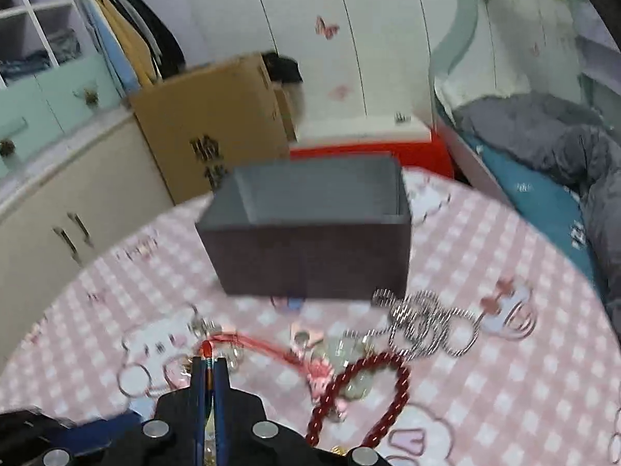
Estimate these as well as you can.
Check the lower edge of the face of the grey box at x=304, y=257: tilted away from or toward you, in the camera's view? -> Away from me.
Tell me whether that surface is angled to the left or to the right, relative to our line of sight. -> To the left.
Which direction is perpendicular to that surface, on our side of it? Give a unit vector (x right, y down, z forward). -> [-0.13, 0.60, -0.79]
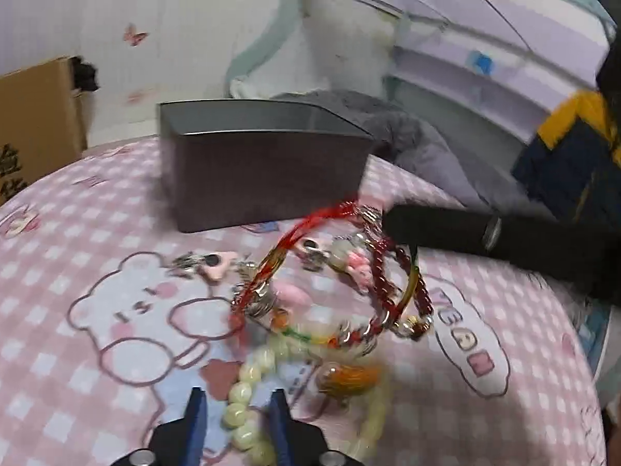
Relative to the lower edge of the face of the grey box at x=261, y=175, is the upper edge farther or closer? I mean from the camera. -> Closer.
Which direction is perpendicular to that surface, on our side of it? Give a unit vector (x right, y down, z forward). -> [0.47, 0.58, -0.67]
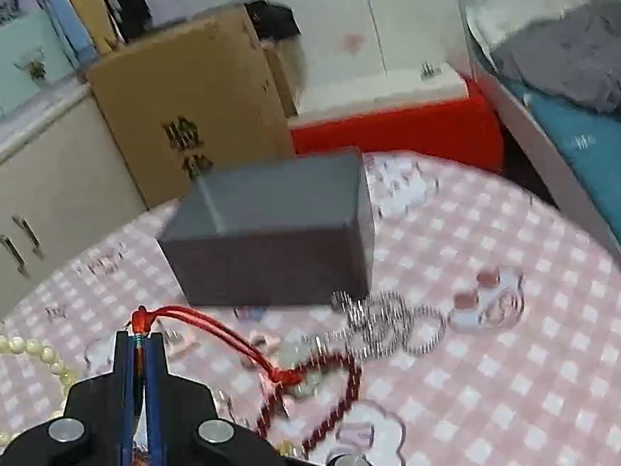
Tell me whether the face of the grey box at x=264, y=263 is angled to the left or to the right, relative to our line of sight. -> To the left.
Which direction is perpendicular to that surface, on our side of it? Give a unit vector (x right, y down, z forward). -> [-0.14, 0.60, -0.78]
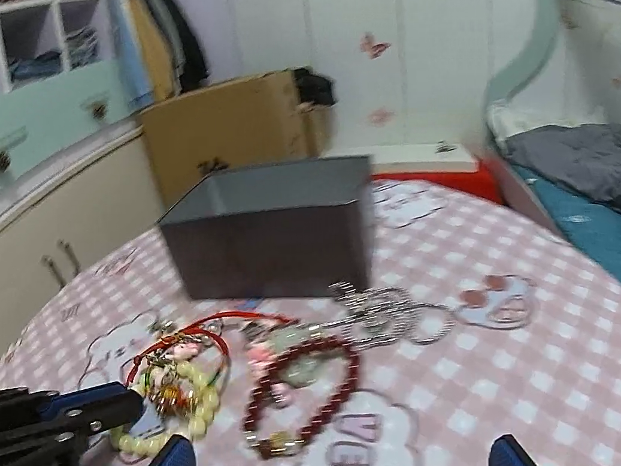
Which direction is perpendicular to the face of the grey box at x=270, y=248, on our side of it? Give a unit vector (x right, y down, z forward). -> [-0.20, 0.49, -0.85]
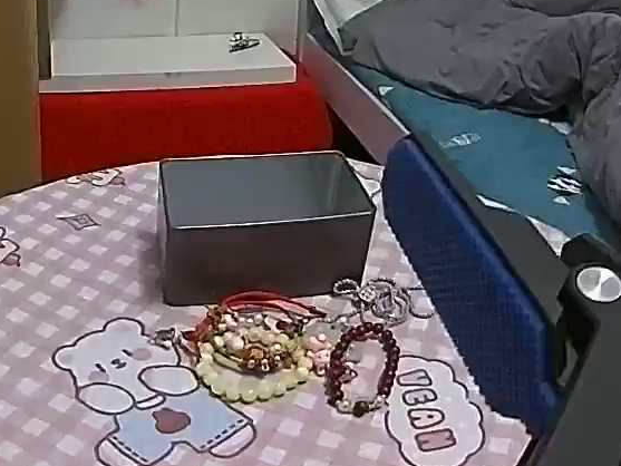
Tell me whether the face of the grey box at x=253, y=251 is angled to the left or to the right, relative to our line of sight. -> To the right.
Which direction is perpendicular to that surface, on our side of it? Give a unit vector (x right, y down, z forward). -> [0.26, 0.56, -0.79]
